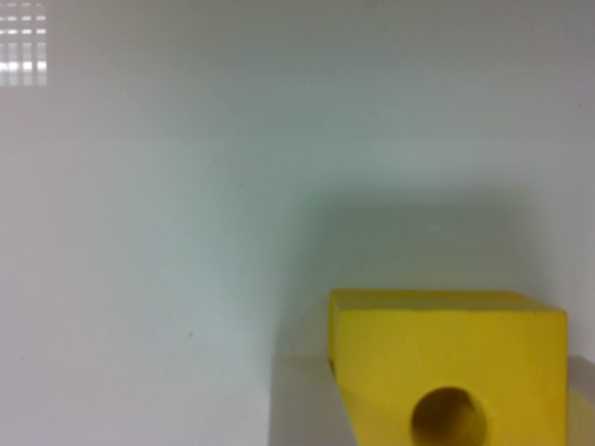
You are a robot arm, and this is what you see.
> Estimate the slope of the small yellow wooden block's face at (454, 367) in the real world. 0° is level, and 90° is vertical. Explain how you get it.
Normal (right, down, forward): [-0.01, 0.04, -1.00]
Up: [0.00, 0.03, -1.00]
Result: 1°
